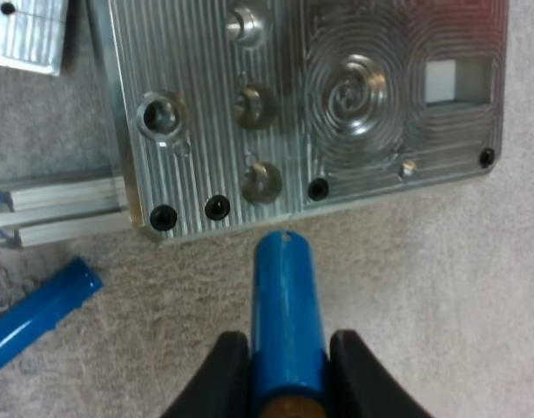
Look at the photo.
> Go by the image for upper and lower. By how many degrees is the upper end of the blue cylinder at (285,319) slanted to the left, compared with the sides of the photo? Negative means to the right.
4
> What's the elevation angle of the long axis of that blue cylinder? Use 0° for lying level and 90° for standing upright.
64 deg
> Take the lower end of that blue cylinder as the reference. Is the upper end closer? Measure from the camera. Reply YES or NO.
NO
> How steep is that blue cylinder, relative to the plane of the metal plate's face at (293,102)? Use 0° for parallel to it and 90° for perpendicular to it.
64 deg
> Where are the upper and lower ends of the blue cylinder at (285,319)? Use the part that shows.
(278,231) and (292,413)
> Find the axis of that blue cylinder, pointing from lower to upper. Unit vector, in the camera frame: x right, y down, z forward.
x=-0.01, y=-0.42, z=0.91
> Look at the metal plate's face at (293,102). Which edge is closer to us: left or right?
Left
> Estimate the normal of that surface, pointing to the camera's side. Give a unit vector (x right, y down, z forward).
x=0.41, y=0.22, z=-0.89
